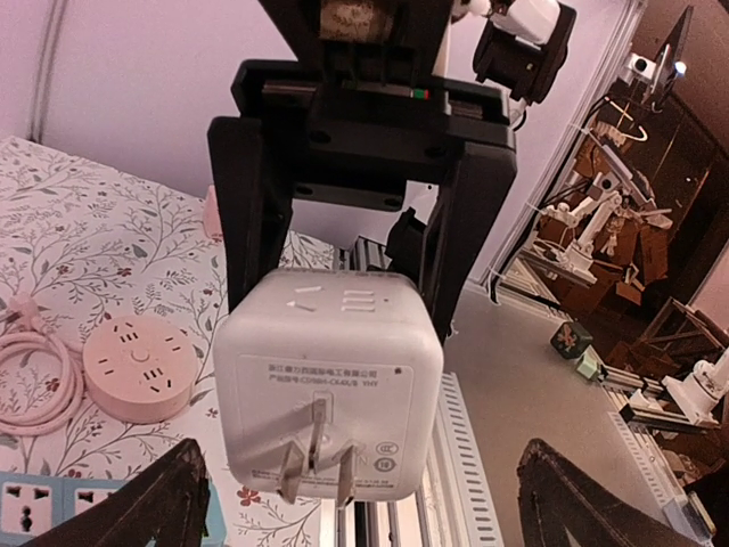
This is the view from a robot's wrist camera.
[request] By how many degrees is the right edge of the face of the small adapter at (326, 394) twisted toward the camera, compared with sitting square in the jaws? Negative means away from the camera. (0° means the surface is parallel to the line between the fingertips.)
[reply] 0
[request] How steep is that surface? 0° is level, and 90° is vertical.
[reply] 77°
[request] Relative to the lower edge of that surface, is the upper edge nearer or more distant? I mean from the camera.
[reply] nearer
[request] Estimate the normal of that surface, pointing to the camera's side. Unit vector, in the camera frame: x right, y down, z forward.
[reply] (0.00, 0.26, -0.97)
